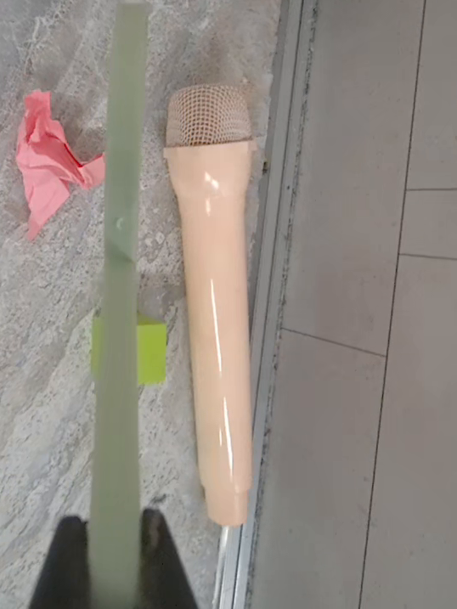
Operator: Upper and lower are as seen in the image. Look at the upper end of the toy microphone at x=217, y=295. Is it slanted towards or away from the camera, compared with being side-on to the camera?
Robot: towards the camera
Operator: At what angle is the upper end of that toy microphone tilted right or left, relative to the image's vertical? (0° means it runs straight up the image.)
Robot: 3 degrees left
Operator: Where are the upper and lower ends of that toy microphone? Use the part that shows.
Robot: x=207, y=83 and x=228, y=527
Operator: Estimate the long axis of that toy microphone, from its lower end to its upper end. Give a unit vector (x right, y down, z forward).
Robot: (-0.03, -0.96, -0.29)
